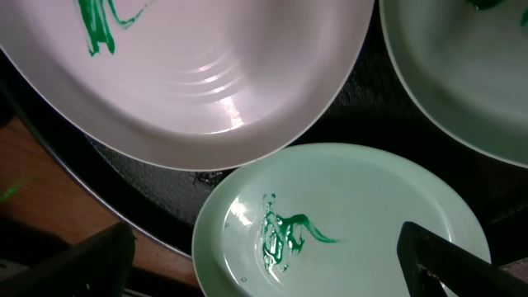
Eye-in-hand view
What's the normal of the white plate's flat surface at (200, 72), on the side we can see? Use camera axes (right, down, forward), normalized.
(-0.15, 0.52, -0.84)
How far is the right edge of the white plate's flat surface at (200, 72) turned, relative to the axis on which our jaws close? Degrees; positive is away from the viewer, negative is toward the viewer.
-9
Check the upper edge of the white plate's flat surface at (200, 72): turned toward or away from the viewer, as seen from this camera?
toward
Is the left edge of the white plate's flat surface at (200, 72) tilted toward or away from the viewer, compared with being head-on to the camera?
away
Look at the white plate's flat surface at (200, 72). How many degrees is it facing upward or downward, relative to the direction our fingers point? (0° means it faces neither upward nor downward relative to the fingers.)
7 degrees down
